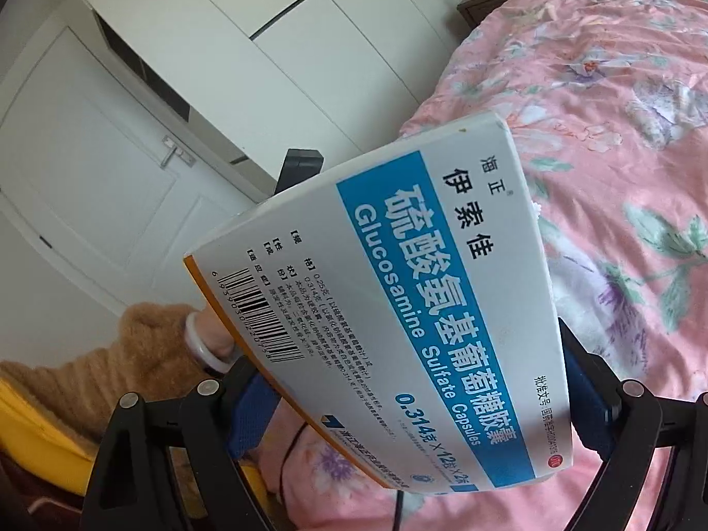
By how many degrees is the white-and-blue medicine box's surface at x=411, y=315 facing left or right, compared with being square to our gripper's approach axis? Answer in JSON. {"direction": "left", "degrees": 3}
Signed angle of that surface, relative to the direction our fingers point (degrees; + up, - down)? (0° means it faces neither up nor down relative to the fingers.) -7
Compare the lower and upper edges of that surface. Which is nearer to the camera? the upper edge
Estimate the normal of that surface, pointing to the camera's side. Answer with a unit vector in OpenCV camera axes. (-0.24, 0.45, -0.86)
